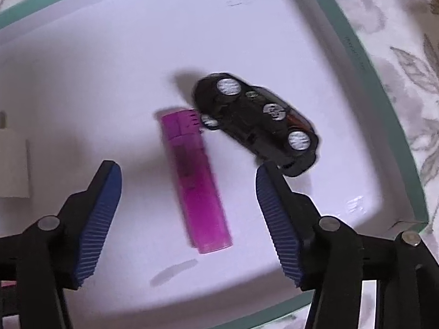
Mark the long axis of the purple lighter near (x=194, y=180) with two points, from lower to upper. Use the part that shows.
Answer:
(x=214, y=252) and (x=175, y=108)
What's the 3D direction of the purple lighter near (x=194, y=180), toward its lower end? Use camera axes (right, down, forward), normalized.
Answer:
(0.27, 0.96, -0.02)
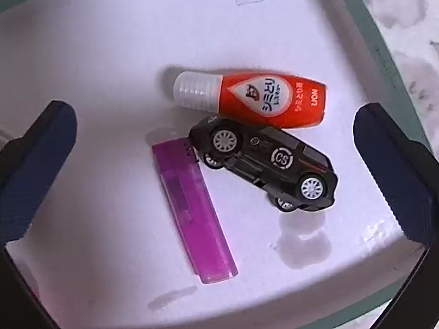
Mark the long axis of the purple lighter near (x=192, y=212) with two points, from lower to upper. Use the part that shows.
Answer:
(x=220, y=282) and (x=167, y=140)
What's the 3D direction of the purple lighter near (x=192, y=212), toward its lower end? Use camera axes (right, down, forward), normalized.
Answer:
(0.33, 0.94, 0.05)
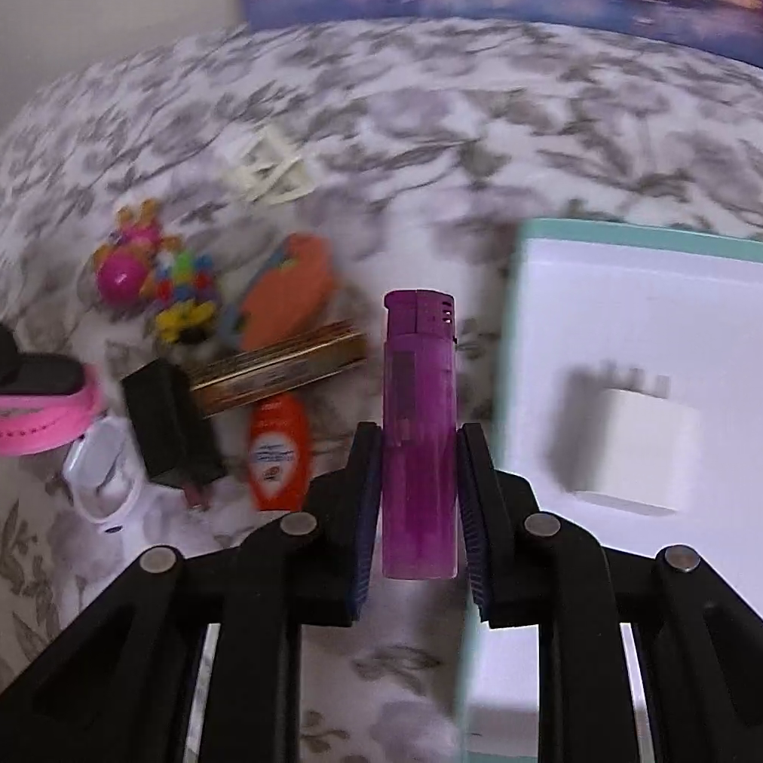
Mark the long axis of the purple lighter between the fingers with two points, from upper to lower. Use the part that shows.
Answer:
(x=419, y=290) and (x=418, y=579)
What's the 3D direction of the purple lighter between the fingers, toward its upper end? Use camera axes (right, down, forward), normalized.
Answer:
(0.02, -1.00, 0.09)
